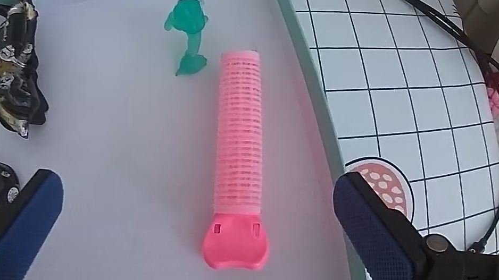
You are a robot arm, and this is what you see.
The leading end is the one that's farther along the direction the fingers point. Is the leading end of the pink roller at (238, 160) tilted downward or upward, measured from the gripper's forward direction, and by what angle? up by 45°
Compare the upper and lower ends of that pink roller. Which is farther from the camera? upper
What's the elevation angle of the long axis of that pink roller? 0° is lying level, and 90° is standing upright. 3°
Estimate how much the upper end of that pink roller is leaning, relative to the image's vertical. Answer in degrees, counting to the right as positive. 2
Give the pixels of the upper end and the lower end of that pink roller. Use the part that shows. (240, 51) and (232, 269)
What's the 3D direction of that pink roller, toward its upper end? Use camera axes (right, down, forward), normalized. [0.01, -0.94, 0.33]
